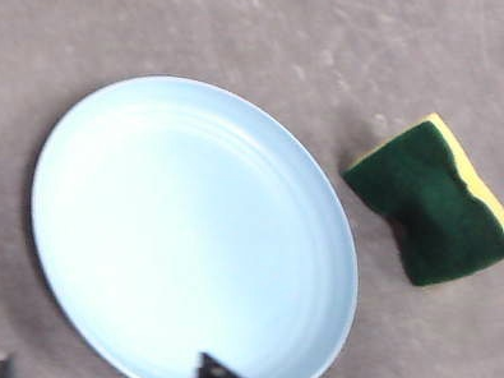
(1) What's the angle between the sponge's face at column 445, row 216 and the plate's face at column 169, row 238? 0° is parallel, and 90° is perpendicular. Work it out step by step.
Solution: Normal (right, down, forward): x=-0.55, y=0.13, z=-0.83
Other normal: x=0.52, y=-0.45, z=-0.73
Result: 75°
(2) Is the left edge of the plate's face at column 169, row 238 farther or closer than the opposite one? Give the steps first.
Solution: Normal (right, down, forward): x=0.52, y=-0.45, z=-0.73
Result: closer
